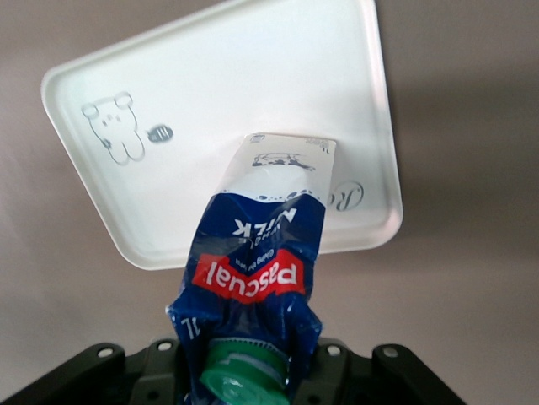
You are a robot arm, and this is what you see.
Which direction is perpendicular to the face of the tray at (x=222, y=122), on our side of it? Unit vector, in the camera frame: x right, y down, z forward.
(-0.25, 0.42, -0.87)

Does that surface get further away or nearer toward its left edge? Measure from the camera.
further away

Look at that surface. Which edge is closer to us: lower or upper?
upper

